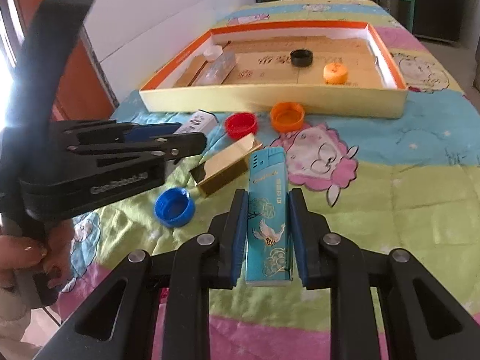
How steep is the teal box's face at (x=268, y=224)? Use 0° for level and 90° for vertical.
4 degrees
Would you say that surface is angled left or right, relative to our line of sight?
Left
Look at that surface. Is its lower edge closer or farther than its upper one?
Closer
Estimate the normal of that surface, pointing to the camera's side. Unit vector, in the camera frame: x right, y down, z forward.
(-0.25, -0.53, -0.81)
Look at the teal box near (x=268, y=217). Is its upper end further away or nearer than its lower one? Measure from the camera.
Further away
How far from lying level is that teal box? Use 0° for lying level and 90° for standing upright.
3 degrees
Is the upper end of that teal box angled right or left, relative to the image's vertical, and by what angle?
2 degrees left
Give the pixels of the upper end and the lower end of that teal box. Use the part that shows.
(x=266, y=147) and (x=271, y=286)
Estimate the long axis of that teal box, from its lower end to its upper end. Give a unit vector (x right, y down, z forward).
(0.05, -0.84, 0.54)
